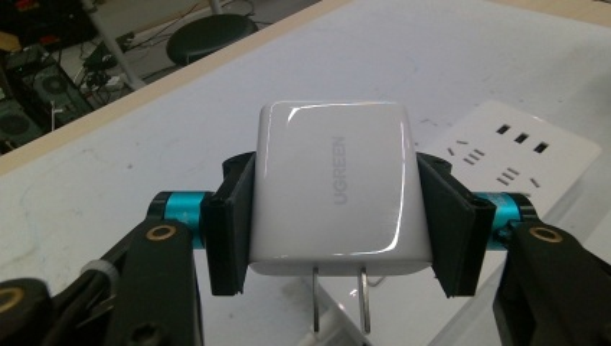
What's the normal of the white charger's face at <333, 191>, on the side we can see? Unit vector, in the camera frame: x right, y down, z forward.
[-0.04, -0.43, -0.90]
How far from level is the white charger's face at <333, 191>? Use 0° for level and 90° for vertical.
16°
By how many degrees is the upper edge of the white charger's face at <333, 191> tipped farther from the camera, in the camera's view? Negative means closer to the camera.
22
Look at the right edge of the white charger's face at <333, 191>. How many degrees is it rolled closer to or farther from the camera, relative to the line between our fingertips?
closer by 2°
